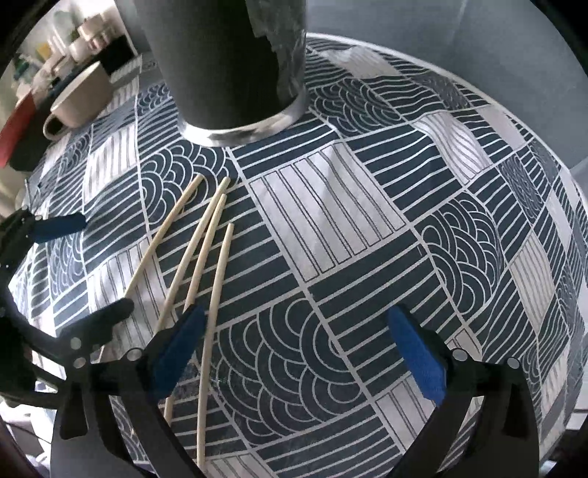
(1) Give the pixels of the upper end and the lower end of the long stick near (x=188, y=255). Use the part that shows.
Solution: (x=227, y=177) and (x=157, y=336)
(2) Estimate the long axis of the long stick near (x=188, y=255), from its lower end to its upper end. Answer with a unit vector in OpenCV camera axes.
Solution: [0.35, -0.89, 0.29]
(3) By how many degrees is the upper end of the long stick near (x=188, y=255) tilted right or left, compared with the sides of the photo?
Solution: 24° right
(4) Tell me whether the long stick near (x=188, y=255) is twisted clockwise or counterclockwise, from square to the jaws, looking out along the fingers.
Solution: Clockwise
